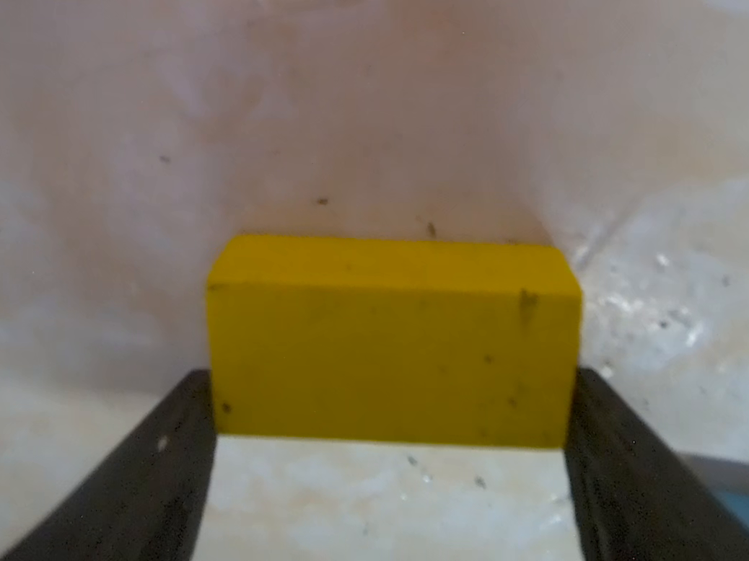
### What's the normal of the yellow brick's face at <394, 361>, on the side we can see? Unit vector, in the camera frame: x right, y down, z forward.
(-0.06, 0.48, -0.87)

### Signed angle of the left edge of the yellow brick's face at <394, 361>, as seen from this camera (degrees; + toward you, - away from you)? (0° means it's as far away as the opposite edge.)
-1

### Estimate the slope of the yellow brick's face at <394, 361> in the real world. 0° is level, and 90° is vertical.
3°

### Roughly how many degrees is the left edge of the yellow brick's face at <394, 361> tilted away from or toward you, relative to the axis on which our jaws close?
2° away

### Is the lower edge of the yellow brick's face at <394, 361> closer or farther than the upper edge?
farther

